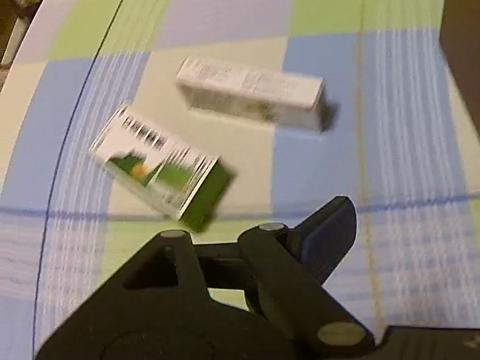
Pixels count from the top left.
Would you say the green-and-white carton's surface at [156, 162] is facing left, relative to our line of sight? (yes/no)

Yes.

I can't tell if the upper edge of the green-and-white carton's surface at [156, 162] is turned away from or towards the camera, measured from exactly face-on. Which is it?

Away from the camera.

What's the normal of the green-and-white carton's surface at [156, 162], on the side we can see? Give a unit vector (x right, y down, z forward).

[-0.28, -0.43, -0.86]

